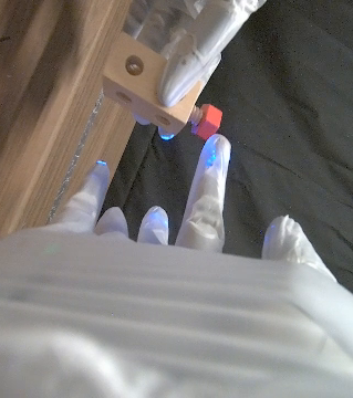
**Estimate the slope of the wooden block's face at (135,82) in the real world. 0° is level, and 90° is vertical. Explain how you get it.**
Normal (right, down, forward): x=0.11, y=0.06, z=-0.99
Up: x=0.92, y=0.40, z=0.03
Result: 85 deg

